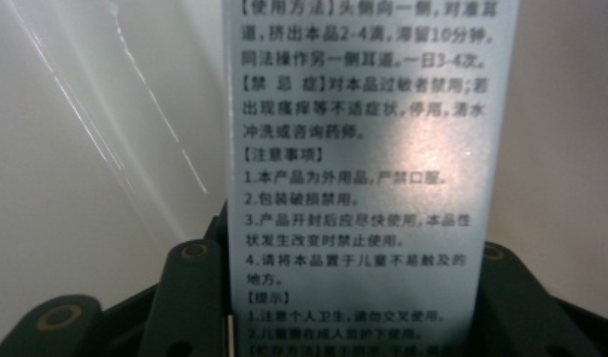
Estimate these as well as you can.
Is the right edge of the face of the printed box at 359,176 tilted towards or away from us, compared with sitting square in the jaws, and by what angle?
0°
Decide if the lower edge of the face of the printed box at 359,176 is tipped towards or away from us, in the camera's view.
away from us
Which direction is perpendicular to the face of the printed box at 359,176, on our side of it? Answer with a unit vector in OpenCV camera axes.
(0.04, 0.22, -0.97)
